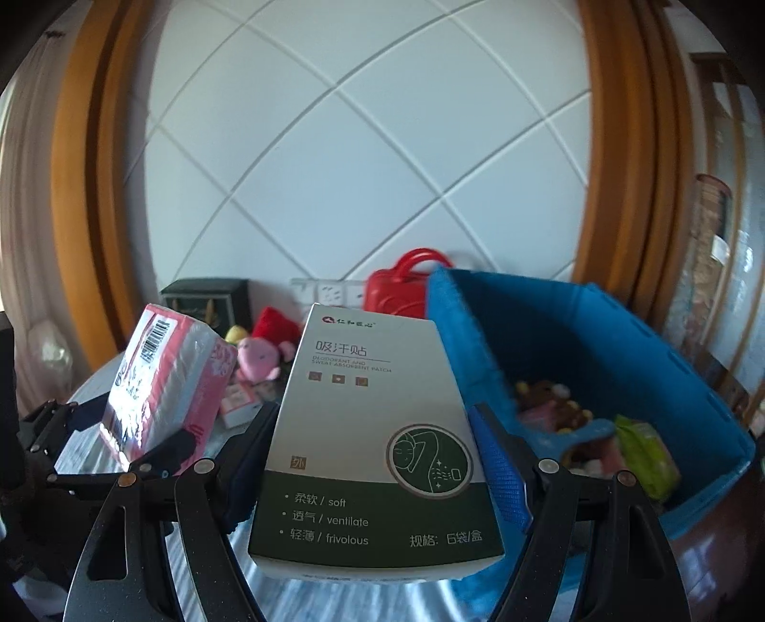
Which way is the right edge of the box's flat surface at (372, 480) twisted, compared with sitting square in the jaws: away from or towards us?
Away.
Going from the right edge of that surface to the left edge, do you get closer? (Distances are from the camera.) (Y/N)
Y
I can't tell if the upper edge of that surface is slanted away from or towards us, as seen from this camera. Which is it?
Away.
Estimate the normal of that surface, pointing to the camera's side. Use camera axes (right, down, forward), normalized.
[0.18, -0.87, -0.46]
